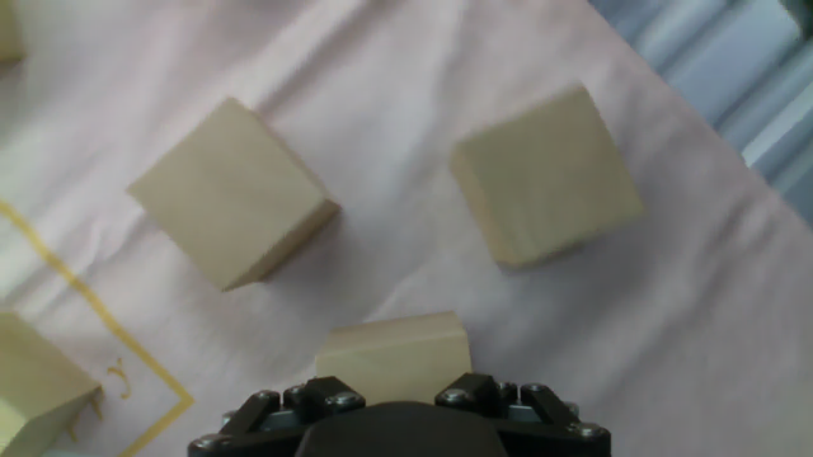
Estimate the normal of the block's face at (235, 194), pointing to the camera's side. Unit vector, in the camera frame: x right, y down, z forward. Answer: [0.01, 0.00, -1.00]
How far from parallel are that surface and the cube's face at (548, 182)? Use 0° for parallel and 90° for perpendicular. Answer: 1 degree.
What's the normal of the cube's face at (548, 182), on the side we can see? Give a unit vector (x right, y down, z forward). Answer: [-0.01, -0.01, -1.00]
